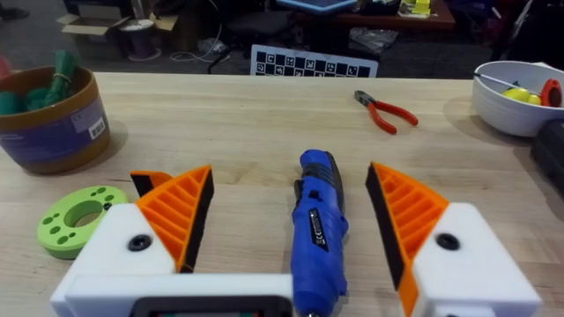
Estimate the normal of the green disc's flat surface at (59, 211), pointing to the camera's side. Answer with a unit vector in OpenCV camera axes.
(-0.02, -0.77, -0.64)
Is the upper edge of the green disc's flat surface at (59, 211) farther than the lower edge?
Yes.
